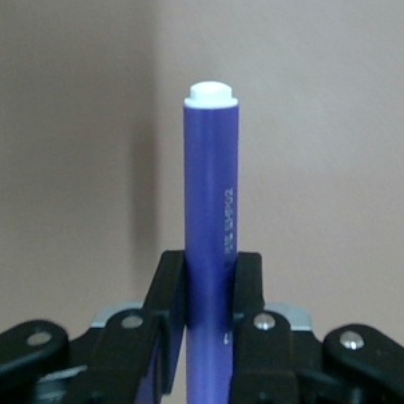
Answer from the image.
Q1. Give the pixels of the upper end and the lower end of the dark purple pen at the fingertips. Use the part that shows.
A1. (211, 82) and (208, 403)

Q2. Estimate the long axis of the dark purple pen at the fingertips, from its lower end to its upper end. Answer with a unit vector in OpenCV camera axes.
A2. [0.00, -0.95, -0.32]

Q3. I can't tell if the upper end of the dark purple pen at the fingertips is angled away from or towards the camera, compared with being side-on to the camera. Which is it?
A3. Towards.

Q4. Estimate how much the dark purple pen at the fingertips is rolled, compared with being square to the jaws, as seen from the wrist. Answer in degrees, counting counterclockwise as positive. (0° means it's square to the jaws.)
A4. -2

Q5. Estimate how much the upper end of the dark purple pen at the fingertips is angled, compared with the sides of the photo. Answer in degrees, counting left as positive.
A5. 0

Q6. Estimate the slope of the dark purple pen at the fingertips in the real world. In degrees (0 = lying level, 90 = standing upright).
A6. 0 degrees.

